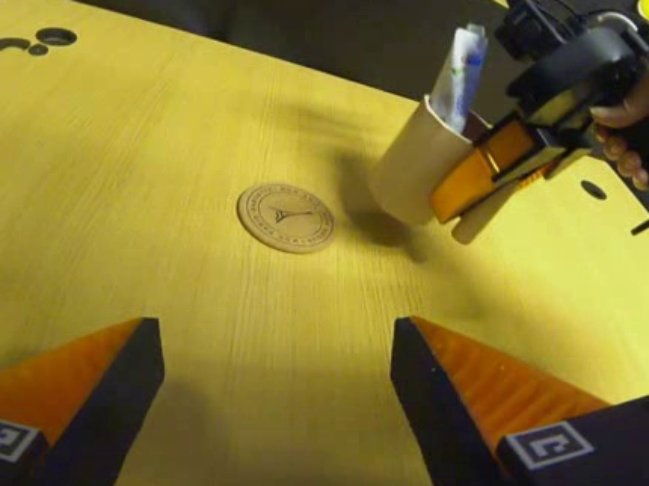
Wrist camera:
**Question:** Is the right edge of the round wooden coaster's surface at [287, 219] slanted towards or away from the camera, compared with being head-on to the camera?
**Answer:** Away.

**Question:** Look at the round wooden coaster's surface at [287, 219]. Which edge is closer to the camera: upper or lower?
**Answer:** Lower.

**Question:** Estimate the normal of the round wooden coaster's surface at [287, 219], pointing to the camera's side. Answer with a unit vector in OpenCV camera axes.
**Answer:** x=0.36, y=-0.63, z=-0.69

